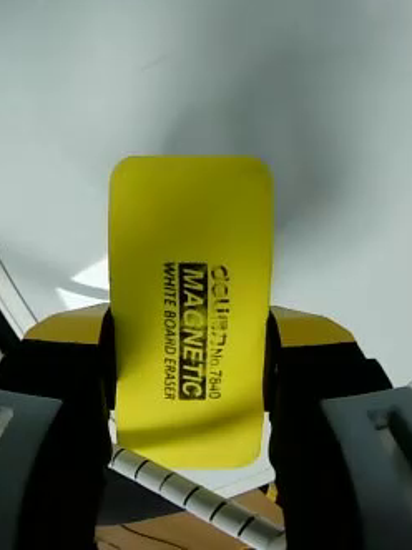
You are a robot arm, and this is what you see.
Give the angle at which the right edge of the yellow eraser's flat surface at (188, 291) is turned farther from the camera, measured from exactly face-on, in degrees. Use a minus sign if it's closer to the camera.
2
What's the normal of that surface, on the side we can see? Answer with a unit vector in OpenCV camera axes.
x=0.08, y=0.09, z=-0.99
